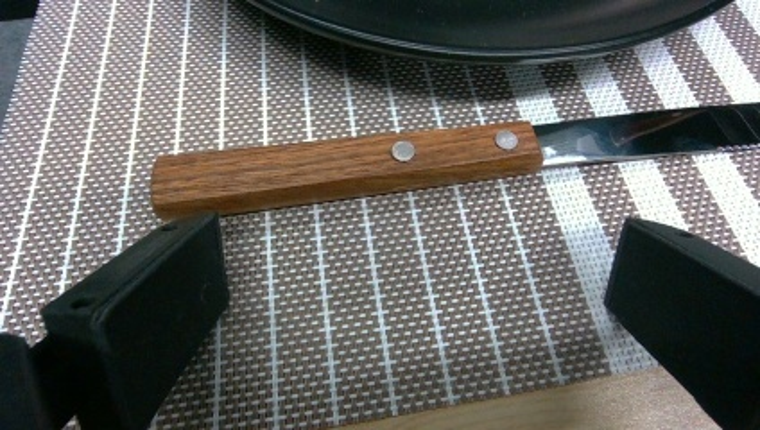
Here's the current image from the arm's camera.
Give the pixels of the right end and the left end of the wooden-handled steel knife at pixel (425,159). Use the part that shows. (759,121) and (150,192)
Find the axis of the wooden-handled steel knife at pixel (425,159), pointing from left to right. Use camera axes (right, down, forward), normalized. x=0.98, y=-0.13, z=0.16
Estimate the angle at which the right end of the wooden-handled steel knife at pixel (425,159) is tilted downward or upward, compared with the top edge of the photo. 7° upward
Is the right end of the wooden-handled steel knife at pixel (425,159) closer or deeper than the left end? deeper
